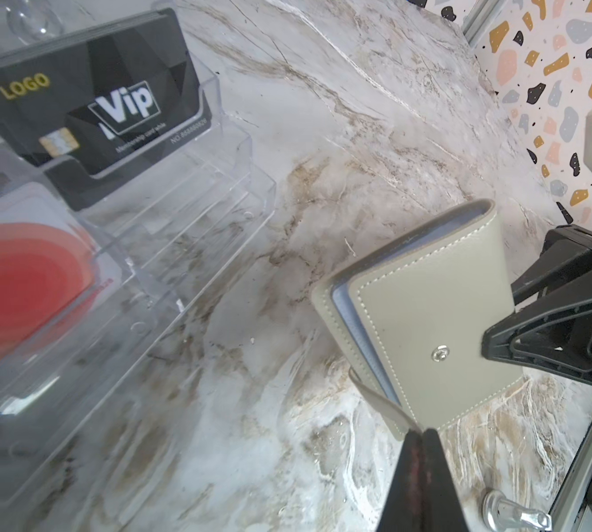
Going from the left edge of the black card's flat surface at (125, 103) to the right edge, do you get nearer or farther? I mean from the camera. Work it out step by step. Normal (right, down, forward): (0.86, 0.31, -0.41)
Result: Farther.
